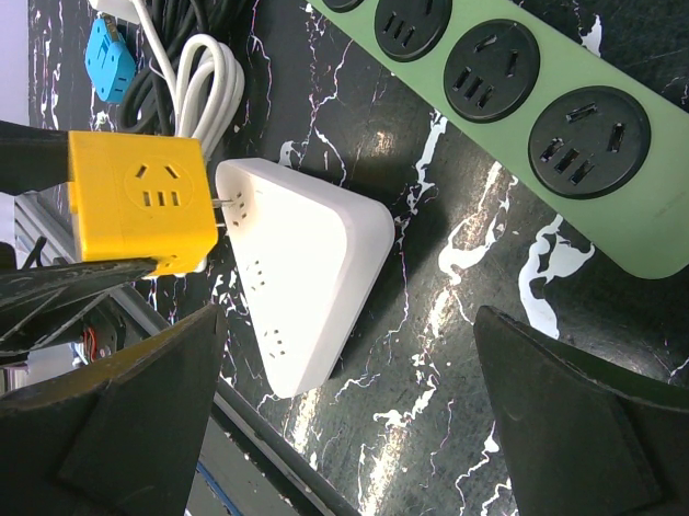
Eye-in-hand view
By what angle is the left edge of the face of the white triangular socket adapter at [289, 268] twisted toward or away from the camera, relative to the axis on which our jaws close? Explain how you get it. Normal (right, down, forward): x=-0.76, y=0.18, z=-0.63
Line between the fingertips: x=1.00, y=-0.01, z=-0.03
Result: 48 degrees away
